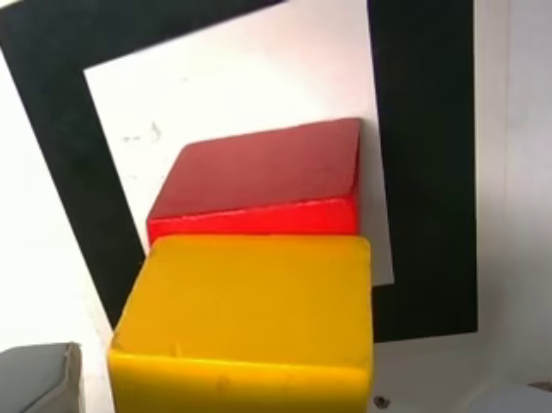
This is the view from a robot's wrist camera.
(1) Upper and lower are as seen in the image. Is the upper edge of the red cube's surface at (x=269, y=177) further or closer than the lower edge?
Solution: Further.
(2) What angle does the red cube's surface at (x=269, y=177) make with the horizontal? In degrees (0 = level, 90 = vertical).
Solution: 89 degrees.
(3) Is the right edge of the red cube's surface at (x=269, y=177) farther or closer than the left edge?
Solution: Closer.
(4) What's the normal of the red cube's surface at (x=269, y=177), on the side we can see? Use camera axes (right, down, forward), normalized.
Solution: x=-0.12, y=-0.91, z=-0.41
